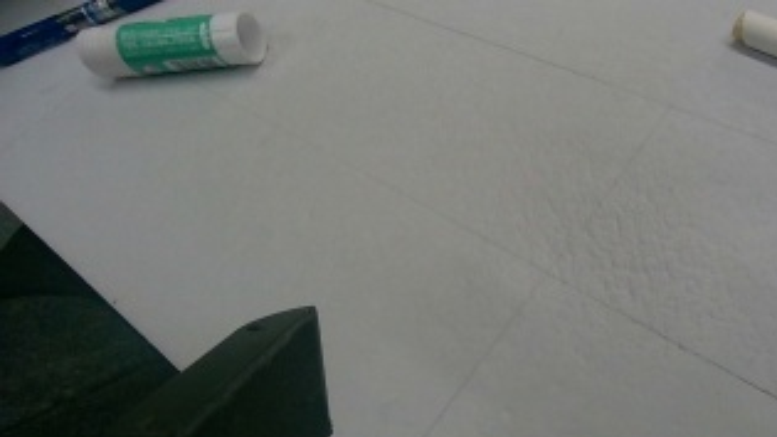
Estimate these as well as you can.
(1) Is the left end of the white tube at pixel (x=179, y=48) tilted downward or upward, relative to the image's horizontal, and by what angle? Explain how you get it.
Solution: Ends: left (x=79, y=54); right (x=266, y=42)
Result: down by 4°
